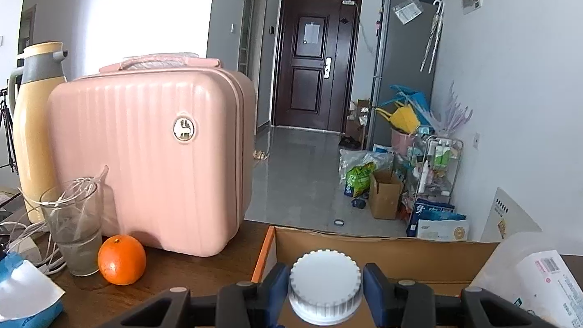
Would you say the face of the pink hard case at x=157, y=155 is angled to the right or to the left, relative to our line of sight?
Left
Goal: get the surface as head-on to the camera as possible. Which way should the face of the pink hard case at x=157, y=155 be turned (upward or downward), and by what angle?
Turn it 20 deg up
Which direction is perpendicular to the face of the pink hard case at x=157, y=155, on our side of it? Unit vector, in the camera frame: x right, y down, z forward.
x=-0.13, y=0.31, z=-0.94
